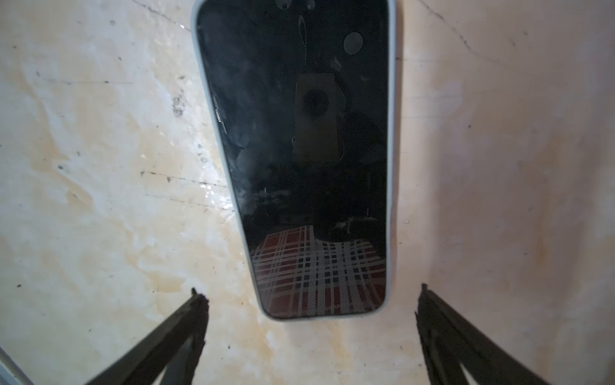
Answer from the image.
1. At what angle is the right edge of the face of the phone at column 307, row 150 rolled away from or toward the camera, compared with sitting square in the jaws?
Toward the camera by 1 deg.
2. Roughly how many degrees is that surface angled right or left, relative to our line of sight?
Left by 2 deg.
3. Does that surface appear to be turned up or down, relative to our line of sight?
Down.
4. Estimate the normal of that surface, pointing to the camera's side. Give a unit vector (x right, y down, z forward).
(-0.03, 0.36, -0.93)
